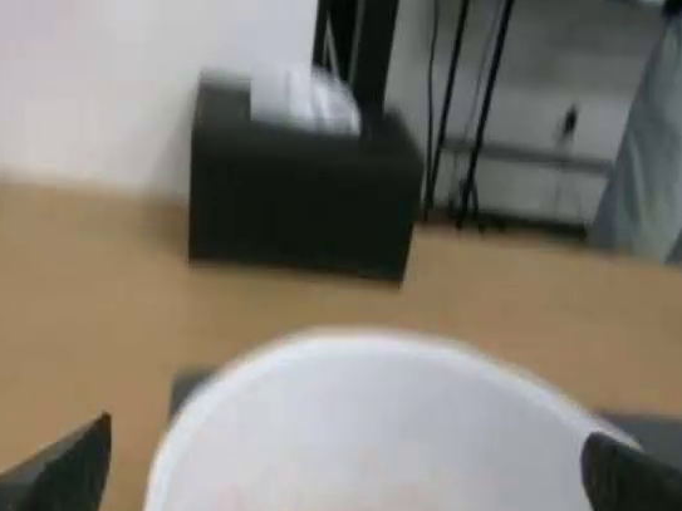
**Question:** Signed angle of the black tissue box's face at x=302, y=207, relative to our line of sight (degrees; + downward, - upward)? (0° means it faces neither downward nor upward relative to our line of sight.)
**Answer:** 22

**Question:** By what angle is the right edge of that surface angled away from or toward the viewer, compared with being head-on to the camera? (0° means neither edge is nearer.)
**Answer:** 6 degrees away.

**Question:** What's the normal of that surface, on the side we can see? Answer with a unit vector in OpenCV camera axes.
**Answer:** [0.15, 0.43, -0.89]

